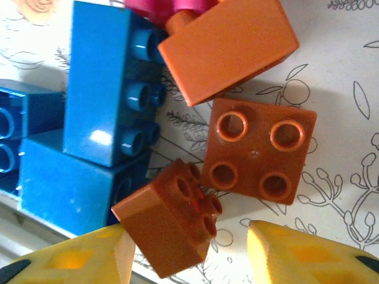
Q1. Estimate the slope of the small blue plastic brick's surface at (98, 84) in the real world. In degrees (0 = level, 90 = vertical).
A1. 3 degrees.

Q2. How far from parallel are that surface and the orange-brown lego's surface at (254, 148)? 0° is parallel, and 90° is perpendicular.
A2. 2 degrees.

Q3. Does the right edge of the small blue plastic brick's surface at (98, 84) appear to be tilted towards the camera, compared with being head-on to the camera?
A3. Yes.

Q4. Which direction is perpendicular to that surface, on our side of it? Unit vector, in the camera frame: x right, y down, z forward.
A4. (-0.23, 0.25, -0.94)

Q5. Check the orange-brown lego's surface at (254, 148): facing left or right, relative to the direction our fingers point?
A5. Left.

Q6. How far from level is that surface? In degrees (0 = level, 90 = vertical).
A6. 1 degree.

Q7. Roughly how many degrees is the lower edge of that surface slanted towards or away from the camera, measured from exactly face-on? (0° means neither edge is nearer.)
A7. Away from the camera by 14 degrees.

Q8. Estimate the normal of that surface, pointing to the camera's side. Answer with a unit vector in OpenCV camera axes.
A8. (-0.25, 0.22, -0.94)

